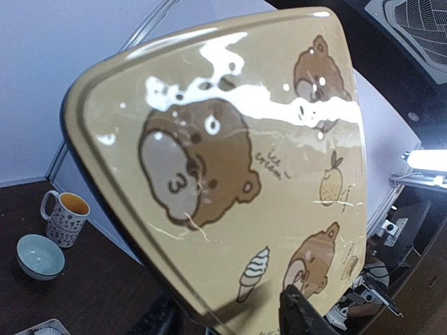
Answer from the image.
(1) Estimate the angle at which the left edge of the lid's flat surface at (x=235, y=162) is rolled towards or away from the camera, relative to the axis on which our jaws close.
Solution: towards the camera by 34 degrees
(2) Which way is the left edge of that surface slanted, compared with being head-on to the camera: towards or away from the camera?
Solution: towards the camera
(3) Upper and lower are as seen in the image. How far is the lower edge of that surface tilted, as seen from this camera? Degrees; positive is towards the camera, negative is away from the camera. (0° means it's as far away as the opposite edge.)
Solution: -5
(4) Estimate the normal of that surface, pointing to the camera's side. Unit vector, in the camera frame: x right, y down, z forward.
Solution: [0.53, 0.09, -0.84]
